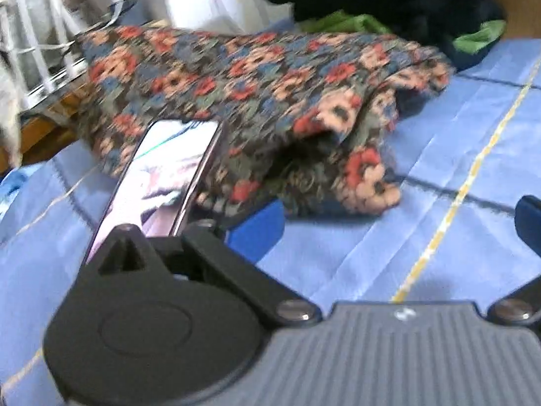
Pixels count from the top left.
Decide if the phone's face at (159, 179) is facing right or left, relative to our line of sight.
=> Left.
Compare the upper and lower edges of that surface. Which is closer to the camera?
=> Lower.
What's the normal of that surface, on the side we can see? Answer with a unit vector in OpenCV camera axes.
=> (-0.29, -0.54, -0.79)
